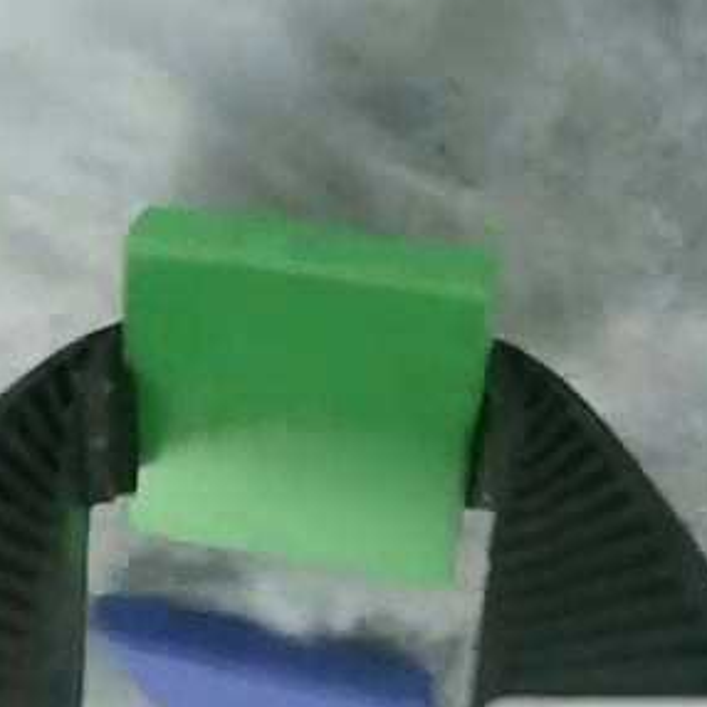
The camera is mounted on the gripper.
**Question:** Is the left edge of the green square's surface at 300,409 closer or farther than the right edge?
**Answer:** farther

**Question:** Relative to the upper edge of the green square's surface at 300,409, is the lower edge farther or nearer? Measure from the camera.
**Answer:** farther

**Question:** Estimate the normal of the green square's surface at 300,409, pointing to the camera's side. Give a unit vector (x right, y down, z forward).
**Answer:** x=-0.11, y=0.51, z=-0.86

